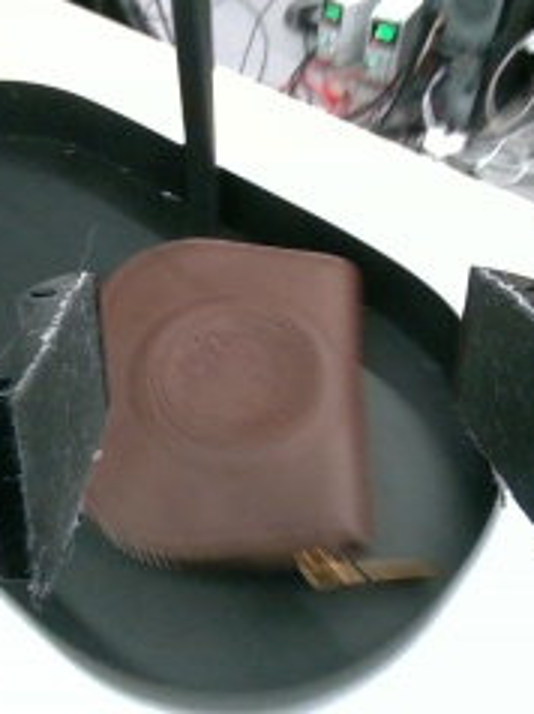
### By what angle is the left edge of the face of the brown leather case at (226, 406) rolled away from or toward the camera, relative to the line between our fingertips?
2 degrees away

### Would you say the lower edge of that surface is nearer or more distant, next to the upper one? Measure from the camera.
Nearer

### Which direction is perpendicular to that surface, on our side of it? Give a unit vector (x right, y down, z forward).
x=0.02, y=-0.58, z=-0.81

